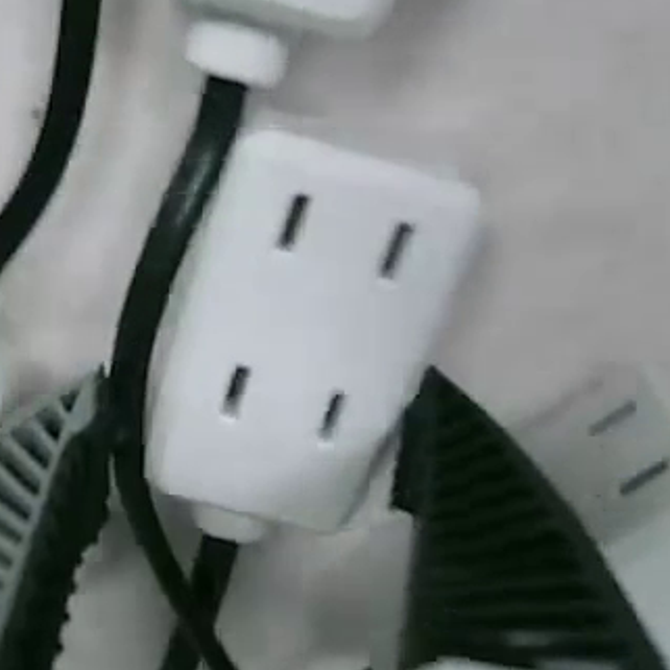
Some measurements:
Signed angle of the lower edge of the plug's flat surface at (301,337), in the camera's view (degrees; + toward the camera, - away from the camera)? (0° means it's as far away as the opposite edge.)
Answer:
-24
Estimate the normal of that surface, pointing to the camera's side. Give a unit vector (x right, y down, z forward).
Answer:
x=0.10, y=0.41, z=-0.91
